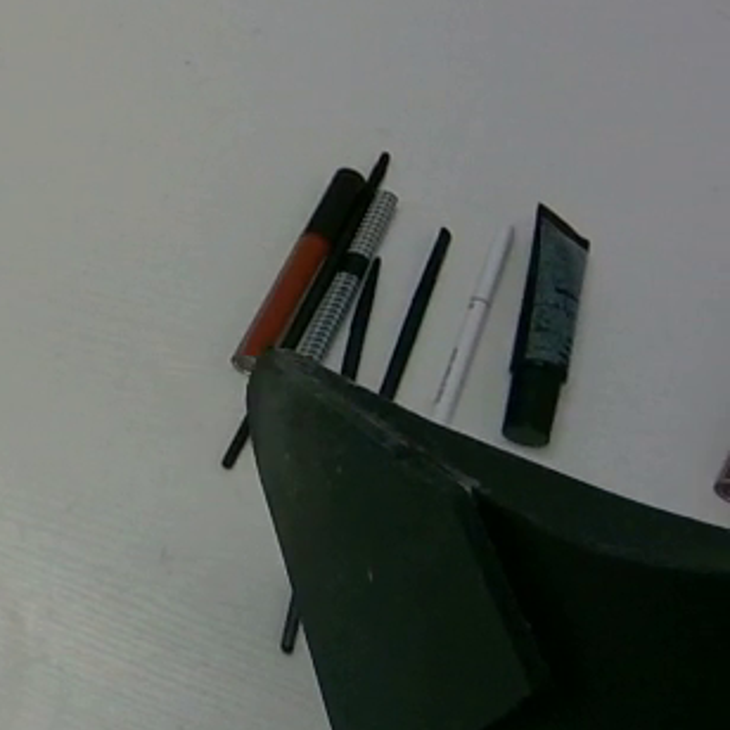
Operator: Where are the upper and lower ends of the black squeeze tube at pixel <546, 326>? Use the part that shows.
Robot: <565, 207> and <527, 445>
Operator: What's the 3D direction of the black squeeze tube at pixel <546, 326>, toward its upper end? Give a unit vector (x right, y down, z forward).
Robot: [0.23, -0.85, 0.48]
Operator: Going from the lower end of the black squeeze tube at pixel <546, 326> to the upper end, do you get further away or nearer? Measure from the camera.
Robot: Further away
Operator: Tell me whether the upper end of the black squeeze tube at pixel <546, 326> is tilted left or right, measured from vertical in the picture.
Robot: Right
